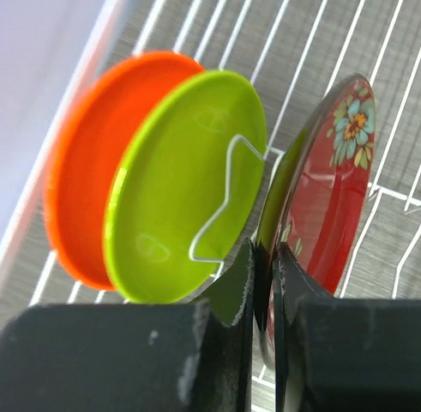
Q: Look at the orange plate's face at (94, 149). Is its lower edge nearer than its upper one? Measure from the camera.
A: Nope.
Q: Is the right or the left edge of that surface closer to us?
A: The left edge.
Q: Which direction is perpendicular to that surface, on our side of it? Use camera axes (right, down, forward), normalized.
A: (0.67, 0.33, -0.67)
